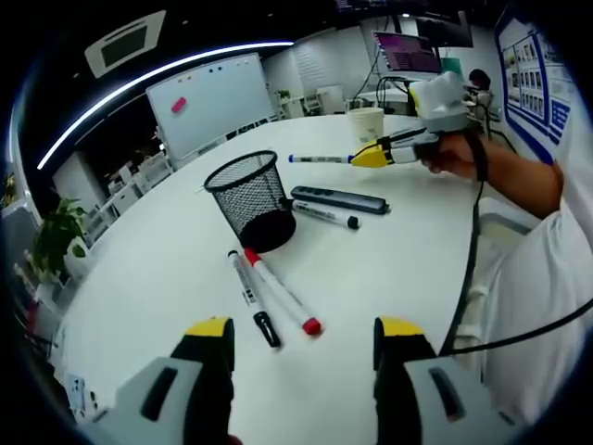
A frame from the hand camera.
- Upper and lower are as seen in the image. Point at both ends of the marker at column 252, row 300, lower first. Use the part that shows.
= column 277, row 347 and column 231, row 251
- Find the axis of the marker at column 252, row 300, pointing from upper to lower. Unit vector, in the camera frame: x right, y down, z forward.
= x=0.48, y=0.48, z=-0.74
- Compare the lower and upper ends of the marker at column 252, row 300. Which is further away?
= Upper
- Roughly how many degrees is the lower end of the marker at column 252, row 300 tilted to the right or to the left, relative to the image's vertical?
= Right by 25 degrees
